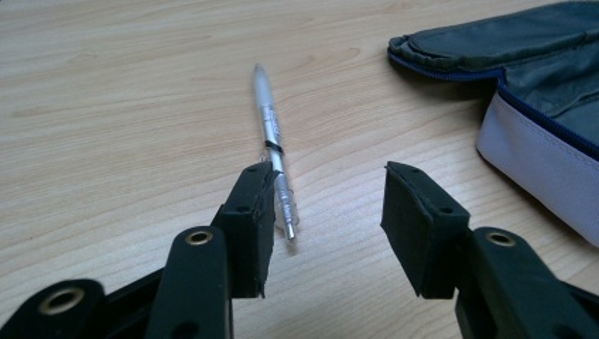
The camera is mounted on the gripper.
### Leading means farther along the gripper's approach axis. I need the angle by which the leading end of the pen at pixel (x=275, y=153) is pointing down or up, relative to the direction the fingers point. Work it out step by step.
Ends: upper (x=258, y=64); lower (x=292, y=240)
Axis, lower to upper (right, down, forward): x=-0.19, y=-0.79, z=0.59
Fingers: x=0.00, y=-0.30, z=0.95
Result: Up by 36°

